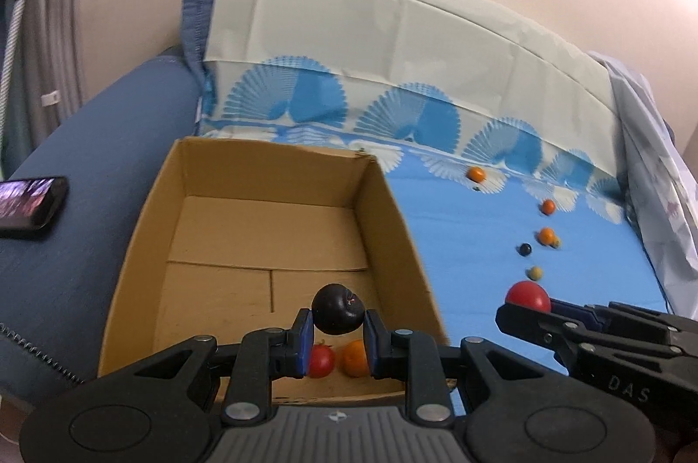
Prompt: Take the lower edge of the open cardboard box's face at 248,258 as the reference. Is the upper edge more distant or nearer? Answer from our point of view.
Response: more distant

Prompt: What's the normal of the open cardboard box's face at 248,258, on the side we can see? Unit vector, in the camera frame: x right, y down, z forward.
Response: (0.25, -0.69, -0.68)

